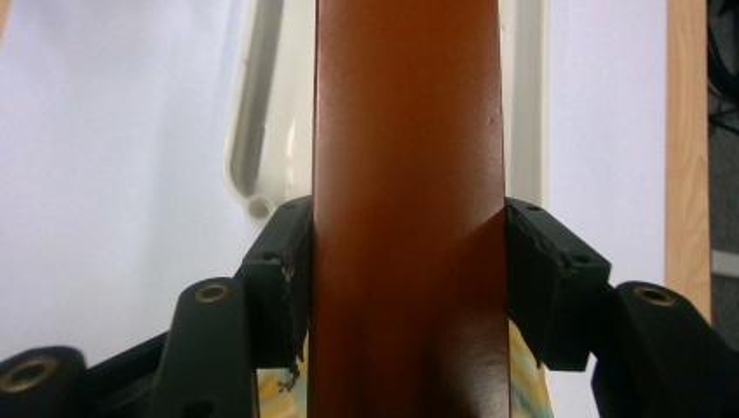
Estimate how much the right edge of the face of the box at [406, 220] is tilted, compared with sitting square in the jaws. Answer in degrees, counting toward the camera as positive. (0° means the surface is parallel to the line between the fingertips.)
-2

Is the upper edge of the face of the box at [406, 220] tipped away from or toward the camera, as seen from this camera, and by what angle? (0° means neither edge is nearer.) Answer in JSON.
{"direction": "away", "degrees": 3}

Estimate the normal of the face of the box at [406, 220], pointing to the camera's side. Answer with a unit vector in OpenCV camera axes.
(0.04, -0.09, -1.00)

